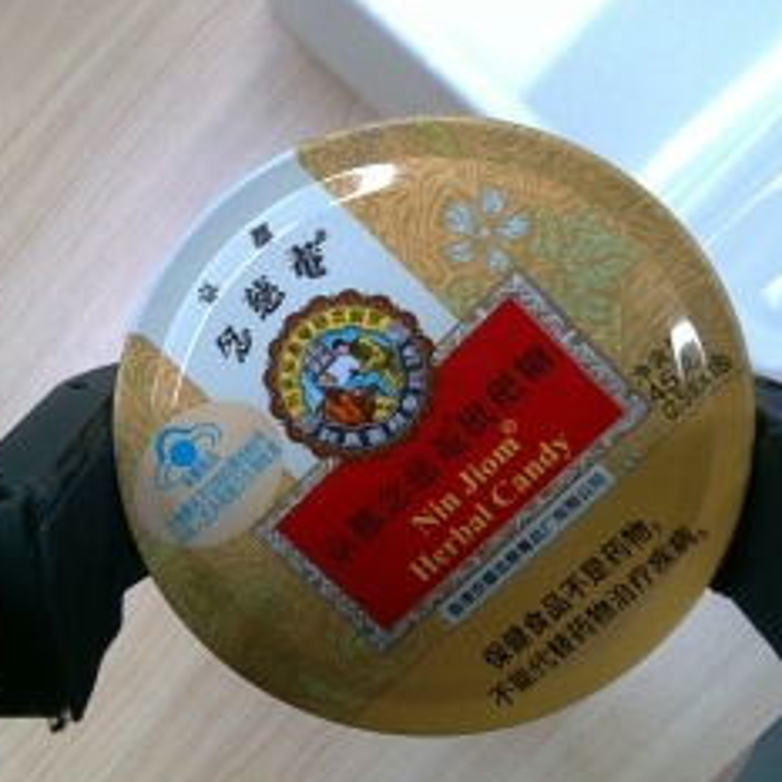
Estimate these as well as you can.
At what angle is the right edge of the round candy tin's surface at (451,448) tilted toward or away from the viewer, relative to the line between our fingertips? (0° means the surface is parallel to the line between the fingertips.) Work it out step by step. Normal (right, down, forward): x=0.04, y=0.15, z=-0.99
Line between the fingertips: x=1.00, y=0.01, z=0.07
Result: Toward the viewer by 1 degree.
